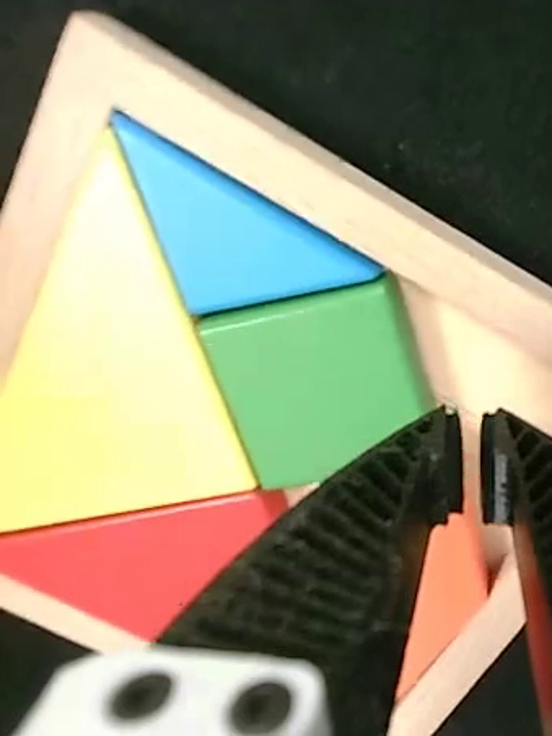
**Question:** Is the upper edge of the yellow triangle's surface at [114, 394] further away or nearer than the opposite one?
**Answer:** Nearer

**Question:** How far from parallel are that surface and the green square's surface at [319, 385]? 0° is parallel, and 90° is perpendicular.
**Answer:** 2 degrees

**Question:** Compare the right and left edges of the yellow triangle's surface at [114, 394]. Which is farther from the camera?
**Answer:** The left edge

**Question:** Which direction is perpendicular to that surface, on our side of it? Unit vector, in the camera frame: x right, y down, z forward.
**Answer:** (-0.30, 0.40, -0.86)

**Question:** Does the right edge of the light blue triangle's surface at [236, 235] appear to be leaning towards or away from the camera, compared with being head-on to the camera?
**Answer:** Towards the camera

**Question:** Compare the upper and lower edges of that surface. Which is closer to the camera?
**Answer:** The upper edge

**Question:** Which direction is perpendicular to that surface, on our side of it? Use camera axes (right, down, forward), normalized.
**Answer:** (-0.31, 0.42, -0.85)

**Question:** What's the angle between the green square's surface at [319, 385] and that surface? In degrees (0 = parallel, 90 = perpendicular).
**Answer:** 1 degree

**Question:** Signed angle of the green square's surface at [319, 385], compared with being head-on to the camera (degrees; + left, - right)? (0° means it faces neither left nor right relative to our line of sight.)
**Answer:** 17

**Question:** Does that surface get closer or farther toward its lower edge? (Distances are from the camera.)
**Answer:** Farther

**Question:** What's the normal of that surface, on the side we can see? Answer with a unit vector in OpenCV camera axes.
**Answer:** (-0.30, 0.44, -0.85)

